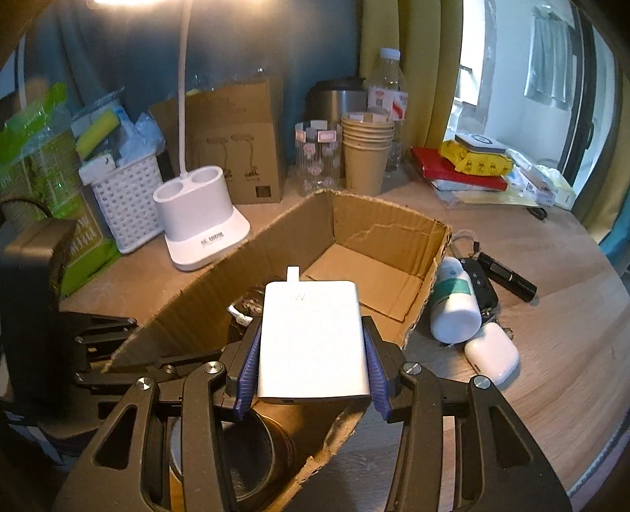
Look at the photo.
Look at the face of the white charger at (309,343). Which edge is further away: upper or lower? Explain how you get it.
Normal (right, down, forward): x=0.02, y=-0.65, z=-0.76
Result: The upper edge.
